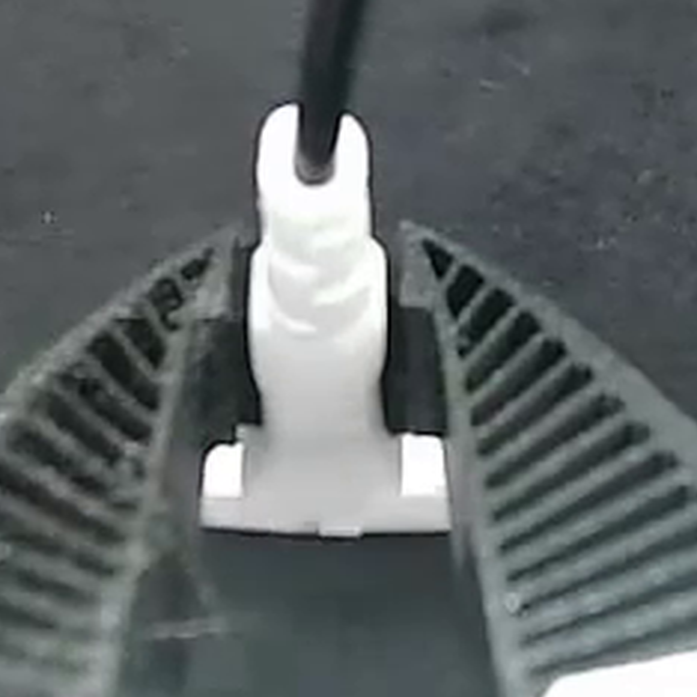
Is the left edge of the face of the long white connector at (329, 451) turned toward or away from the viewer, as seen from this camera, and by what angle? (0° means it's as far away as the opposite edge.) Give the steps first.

Normal (right, down, forward): [0.03, 0.74, -0.68]
Result: Toward by 2 degrees.

